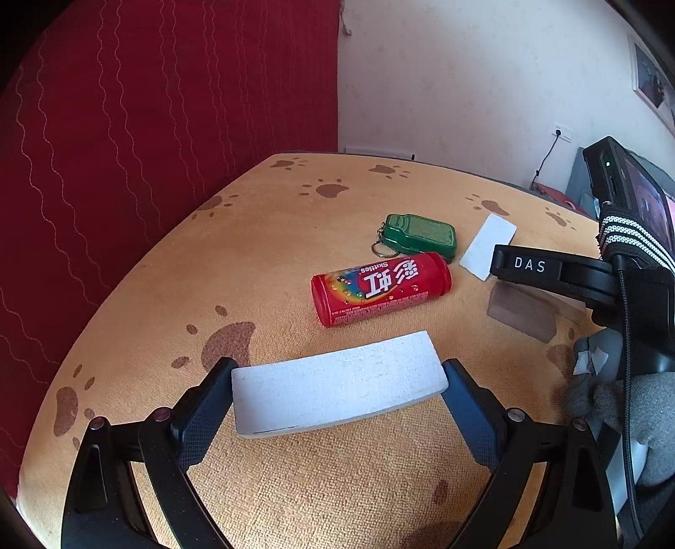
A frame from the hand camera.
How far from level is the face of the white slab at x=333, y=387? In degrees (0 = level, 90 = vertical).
8°.
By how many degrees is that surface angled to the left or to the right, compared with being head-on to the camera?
0°.
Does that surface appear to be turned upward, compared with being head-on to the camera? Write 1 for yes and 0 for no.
1
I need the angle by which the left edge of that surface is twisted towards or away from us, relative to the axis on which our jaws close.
0°.
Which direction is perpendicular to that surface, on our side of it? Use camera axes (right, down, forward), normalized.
(0.01, -0.64, -0.77)
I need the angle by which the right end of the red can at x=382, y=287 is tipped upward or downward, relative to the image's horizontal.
Upward by 14°.
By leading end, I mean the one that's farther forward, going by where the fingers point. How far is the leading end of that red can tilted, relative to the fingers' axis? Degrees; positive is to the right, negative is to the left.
74
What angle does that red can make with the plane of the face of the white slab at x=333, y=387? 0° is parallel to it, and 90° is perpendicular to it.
2°.
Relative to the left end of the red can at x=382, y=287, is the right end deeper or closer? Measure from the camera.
Deeper.
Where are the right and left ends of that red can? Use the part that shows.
x=449, y=270 and x=314, y=304
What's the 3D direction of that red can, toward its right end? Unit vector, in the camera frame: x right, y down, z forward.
(0.95, -0.21, 0.24)
